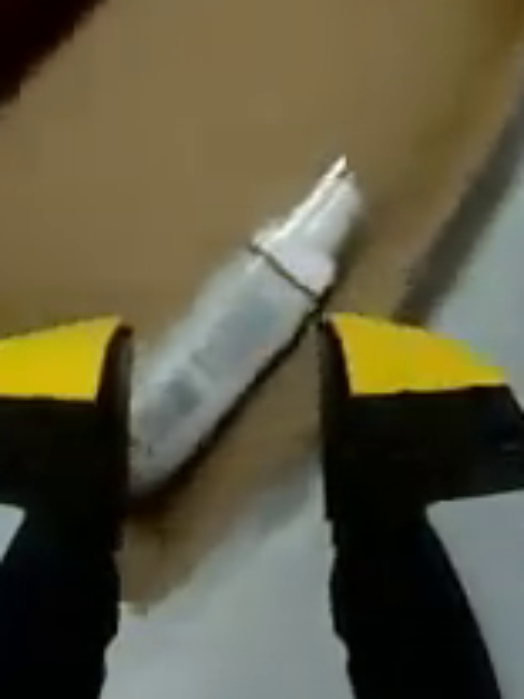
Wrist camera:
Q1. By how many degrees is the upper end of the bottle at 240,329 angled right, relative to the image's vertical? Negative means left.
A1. 37

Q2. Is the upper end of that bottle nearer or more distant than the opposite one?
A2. more distant

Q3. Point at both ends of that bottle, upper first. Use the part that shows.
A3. 355,169 and 117,482

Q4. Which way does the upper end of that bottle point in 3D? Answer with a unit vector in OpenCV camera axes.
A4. (0.57, -0.81, 0.16)

